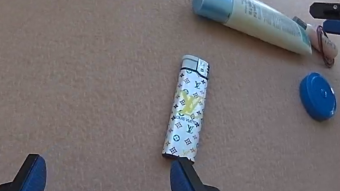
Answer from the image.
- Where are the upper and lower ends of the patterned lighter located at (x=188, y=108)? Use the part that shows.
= (x=198, y=57) and (x=175, y=159)
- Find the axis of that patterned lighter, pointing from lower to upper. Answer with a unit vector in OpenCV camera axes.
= (0.22, -0.83, 0.51)
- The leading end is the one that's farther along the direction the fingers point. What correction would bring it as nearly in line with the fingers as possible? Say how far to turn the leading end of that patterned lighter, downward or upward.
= turn it 45° downward
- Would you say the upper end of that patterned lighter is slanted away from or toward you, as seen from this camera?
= away from me
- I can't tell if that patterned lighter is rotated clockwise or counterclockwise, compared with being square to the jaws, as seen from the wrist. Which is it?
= clockwise
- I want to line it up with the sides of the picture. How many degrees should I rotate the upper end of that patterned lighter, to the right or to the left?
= turn it 13° to the left
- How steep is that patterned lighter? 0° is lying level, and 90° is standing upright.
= 0°
